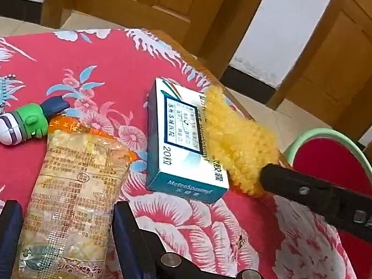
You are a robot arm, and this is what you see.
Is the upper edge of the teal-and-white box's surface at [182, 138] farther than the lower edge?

Yep.

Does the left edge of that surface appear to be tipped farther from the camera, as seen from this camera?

Nope.

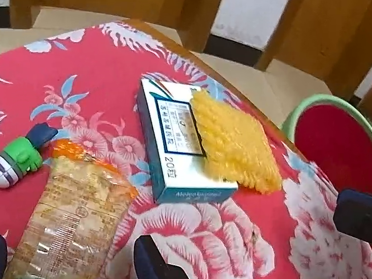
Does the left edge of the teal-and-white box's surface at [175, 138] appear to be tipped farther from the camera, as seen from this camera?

Nope.

